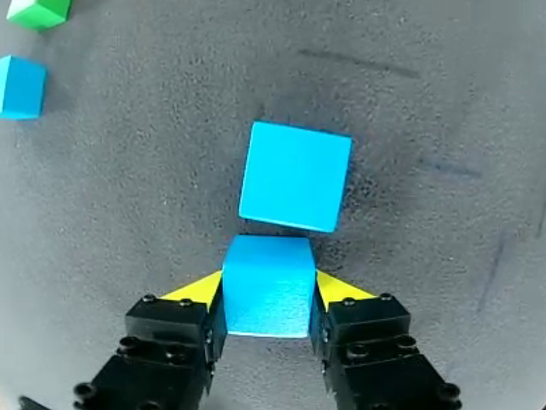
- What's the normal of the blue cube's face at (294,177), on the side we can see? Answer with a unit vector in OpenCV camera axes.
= [-0.11, 0.20, -0.97]
